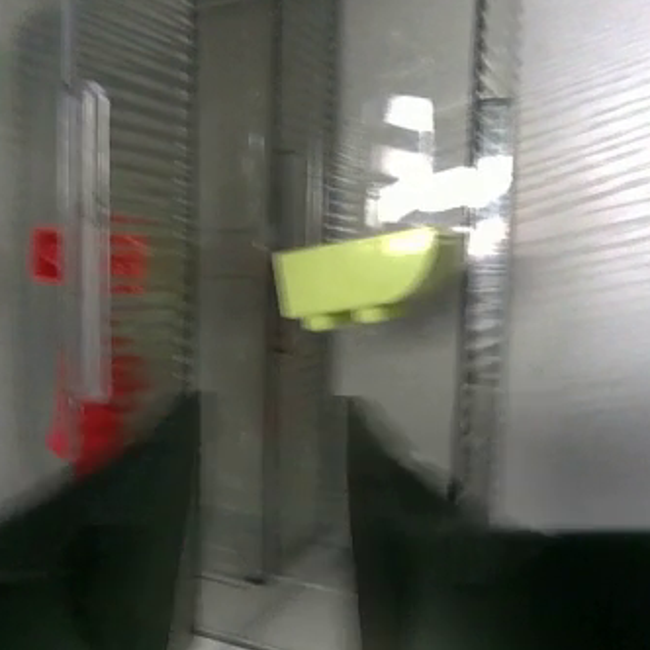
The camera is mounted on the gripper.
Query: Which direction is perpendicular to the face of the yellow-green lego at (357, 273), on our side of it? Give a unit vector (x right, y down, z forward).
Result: [-0.37, 0.02, -0.93]
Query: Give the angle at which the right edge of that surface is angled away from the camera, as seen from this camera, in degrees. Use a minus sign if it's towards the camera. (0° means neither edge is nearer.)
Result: -20
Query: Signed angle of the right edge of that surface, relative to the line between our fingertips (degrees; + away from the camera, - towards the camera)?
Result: -23
